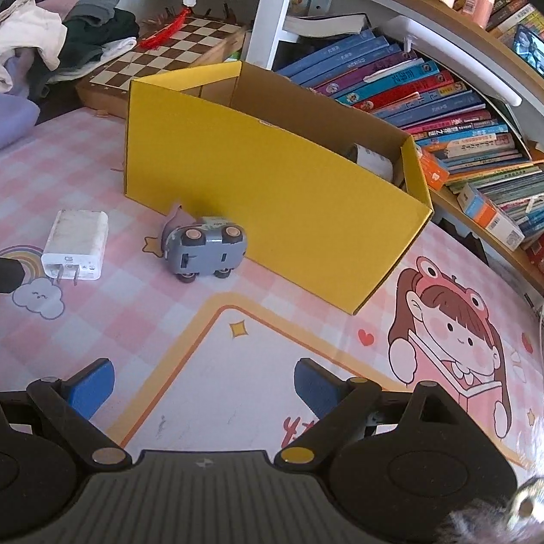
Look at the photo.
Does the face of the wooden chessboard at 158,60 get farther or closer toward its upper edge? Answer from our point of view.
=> Farther.
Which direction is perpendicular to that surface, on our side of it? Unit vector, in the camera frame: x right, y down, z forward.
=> x=0.13, y=-0.35, z=-0.93
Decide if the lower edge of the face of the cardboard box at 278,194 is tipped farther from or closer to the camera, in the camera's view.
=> Farther from the camera.
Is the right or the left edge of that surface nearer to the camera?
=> The right edge.
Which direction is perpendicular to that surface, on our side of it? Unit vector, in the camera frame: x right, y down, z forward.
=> x=-0.35, y=0.60, z=-0.72
